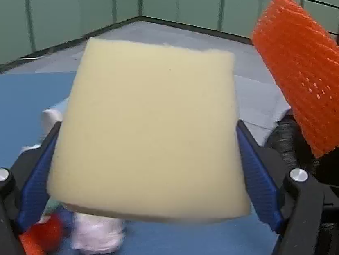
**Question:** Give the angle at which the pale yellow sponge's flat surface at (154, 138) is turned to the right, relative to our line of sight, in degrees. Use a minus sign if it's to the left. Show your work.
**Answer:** Normal (right, down, forward): [0.15, -0.43, -0.89]
Result: 6

